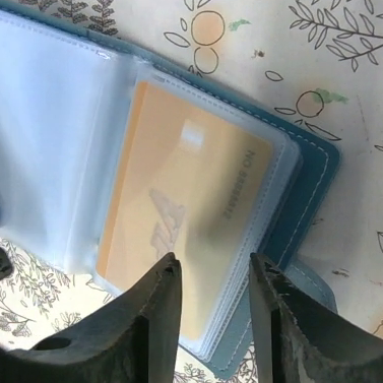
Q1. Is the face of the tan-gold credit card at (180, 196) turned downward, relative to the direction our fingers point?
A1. no

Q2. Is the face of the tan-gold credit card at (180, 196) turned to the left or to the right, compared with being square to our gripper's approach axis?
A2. left

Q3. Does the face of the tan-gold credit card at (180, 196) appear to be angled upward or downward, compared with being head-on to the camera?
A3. down

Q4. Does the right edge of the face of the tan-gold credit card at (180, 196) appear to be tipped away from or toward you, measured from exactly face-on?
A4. toward

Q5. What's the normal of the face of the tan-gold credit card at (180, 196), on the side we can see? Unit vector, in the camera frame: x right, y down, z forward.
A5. x=-0.52, y=0.23, z=-0.83

